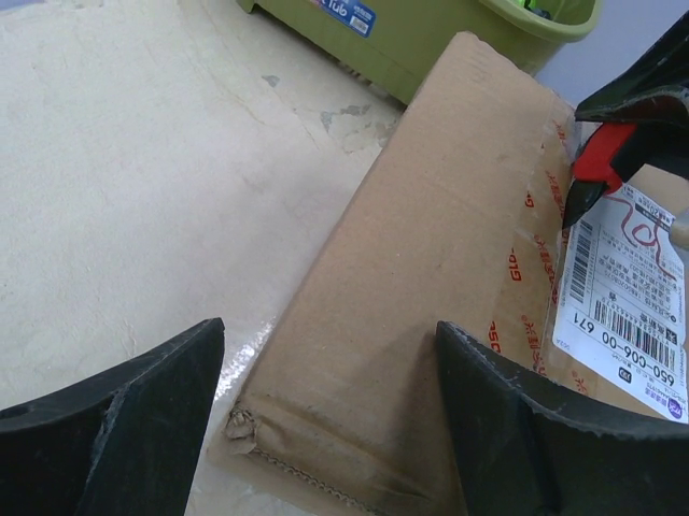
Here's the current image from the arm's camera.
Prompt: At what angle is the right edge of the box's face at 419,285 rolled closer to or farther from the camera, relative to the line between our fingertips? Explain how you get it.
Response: Normal (right, down, forward): (0.29, -0.44, -0.85)
Line between the fingertips: (1.00, 0.00, 0.00)
Result: Farther from the camera by 17°.

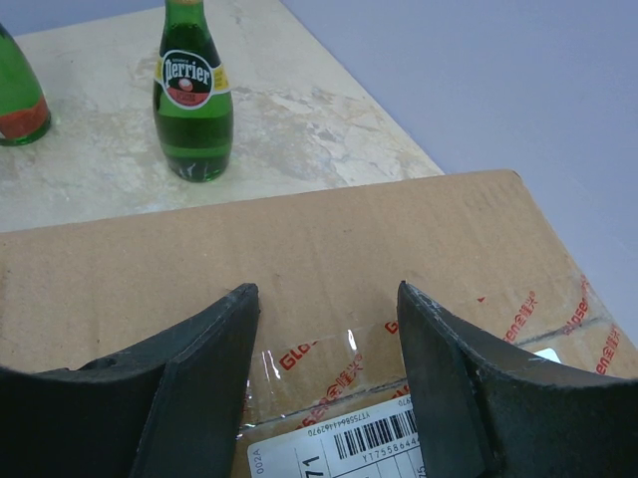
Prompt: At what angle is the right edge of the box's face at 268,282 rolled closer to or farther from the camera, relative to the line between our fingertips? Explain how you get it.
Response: Normal (right, down, forward): (0.18, -0.49, -0.85)
Line between the fingertips: (1.00, 0.00, -0.02)
Result: Farther from the camera by 11°.

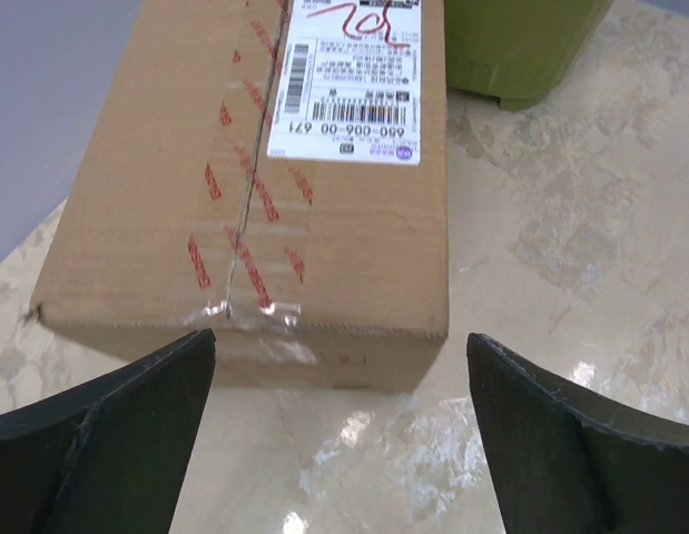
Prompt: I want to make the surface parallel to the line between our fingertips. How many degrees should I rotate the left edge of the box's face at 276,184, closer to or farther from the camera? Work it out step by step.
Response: Normal (right, down, forward): (-0.04, -0.39, -0.92)
Line between the fingertips: (1.00, 0.00, -0.03)
Result: Turn it closer to the camera by 1°.

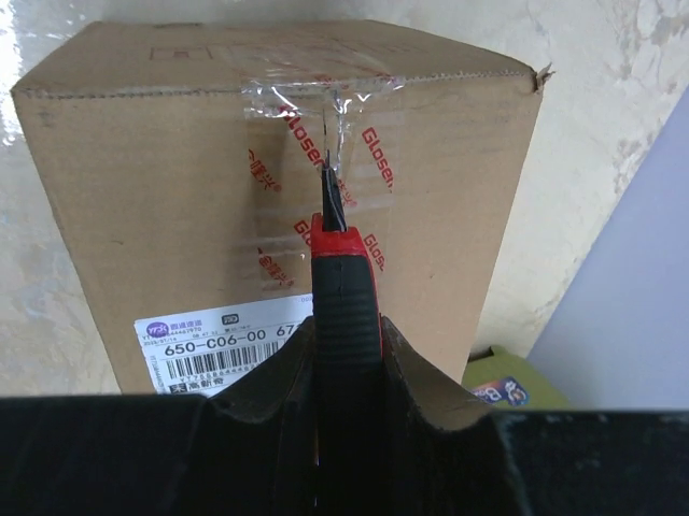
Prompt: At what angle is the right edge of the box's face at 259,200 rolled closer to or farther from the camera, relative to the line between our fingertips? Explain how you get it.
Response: Normal (right, down, forward): (0.30, 0.55, -0.78)
Line between the fingertips: (1.00, 0.00, -0.02)
Result: Farther from the camera by 19°.

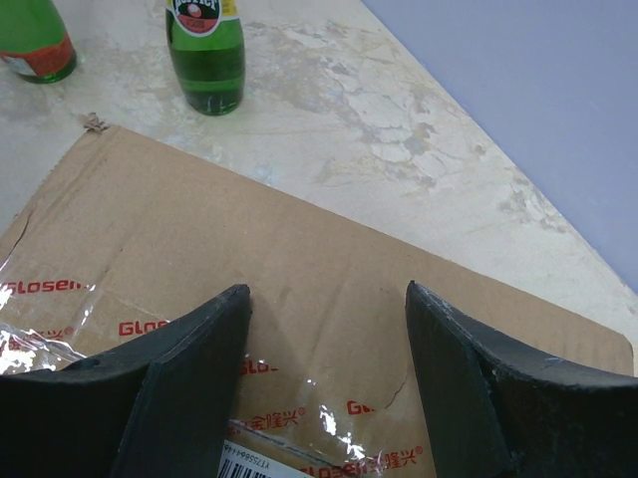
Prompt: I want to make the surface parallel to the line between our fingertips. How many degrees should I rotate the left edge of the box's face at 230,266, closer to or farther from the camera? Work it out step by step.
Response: Normal (right, down, forward): (0.09, -0.44, -0.90)
Line between the fingertips: (1.00, 0.00, -0.02)
Result: Turn it farther from the camera by 6°.

